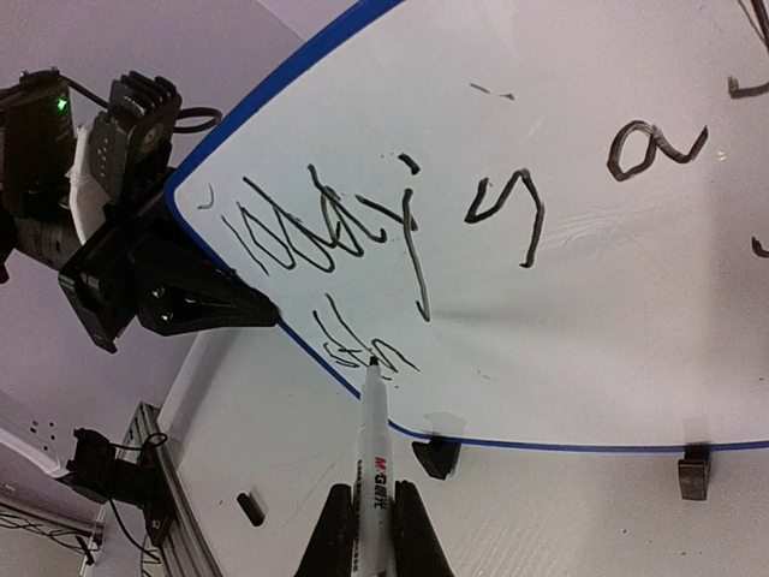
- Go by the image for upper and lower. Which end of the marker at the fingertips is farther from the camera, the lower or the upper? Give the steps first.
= Ends: lower (374,576); upper (374,357)
Axis, upper to lower (right, down, forward): [0.02, 0.43, -0.90]
Result: The upper end.
